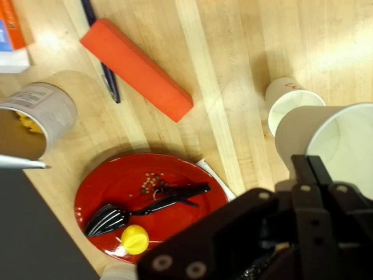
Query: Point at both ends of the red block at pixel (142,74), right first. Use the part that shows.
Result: (186,113) and (89,26)
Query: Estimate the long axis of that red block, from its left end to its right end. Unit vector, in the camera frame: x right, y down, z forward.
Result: [0.72, 0.61, 0.34]
